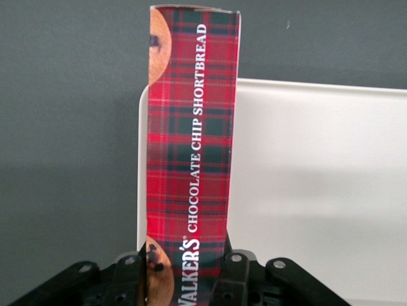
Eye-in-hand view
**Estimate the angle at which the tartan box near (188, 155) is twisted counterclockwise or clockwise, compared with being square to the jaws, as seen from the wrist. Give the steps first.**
Ends: upper (193, 6); lower (184, 305)
Axis, lower to upper (right, down, forward): x=0.03, y=-1.00, z=-0.07
Fingers: x=0.00, y=-0.15, z=0.99
Result: 3 degrees CW

